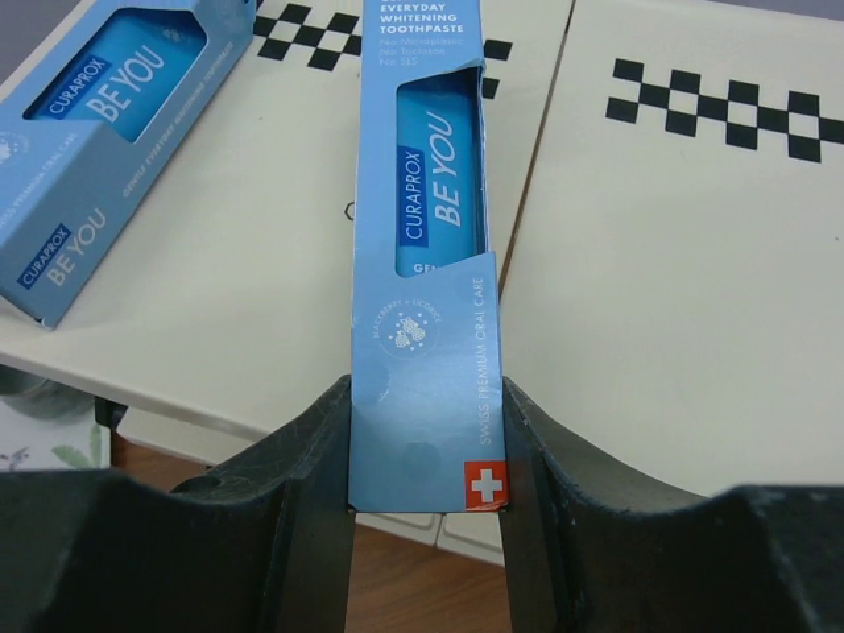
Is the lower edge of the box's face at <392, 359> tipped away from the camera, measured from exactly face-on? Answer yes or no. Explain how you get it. Normal (right, down, forward): x=-0.04, y=-0.34, z=-0.94
Result: no
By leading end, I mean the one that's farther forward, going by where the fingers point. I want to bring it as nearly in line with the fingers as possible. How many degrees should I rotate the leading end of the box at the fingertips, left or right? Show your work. Ends: upper <419, 0>; lower <430, 511>
Axis, lower to upper (right, down, forward): x=-0.02, y=-0.93, z=0.38
Fingers: x=0.01, y=-0.76, z=0.65
Result: turn it right by 2 degrees
